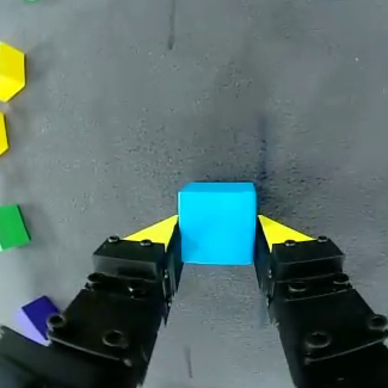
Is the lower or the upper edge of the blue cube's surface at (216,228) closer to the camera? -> Upper
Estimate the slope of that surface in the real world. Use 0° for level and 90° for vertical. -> 3 degrees
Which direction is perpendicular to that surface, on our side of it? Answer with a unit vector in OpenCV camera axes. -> (-0.19, 0.17, -0.97)
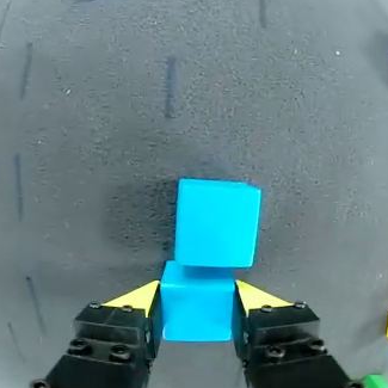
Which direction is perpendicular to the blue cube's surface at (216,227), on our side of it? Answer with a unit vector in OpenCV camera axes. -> (0.01, 0.13, -0.99)
